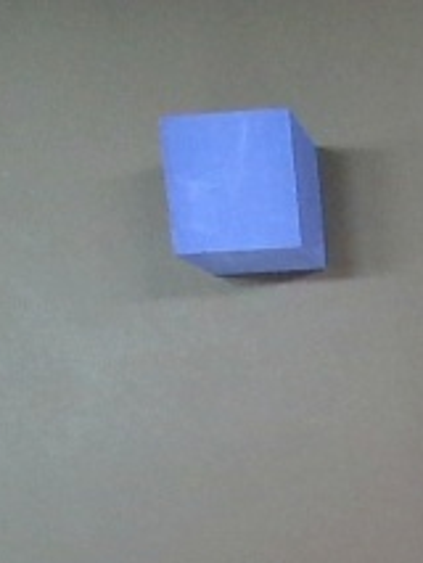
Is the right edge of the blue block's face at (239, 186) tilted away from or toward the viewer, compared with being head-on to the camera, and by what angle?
toward the viewer by 13 deg
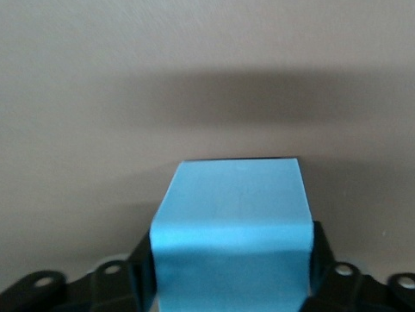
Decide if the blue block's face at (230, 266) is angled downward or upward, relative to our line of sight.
downward
